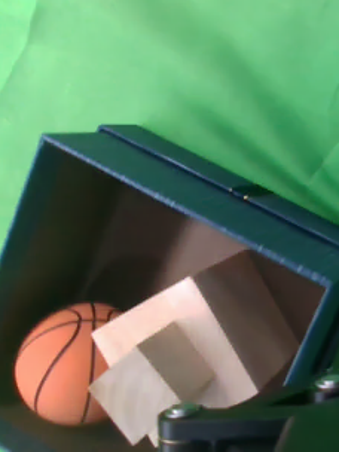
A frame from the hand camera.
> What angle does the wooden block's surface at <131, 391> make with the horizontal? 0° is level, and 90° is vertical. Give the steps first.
Normal (right, down, forward): (-0.48, 0.20, -0.85)
Up: (-0.51, 0.11, -0.86)
Result: 6 deg.
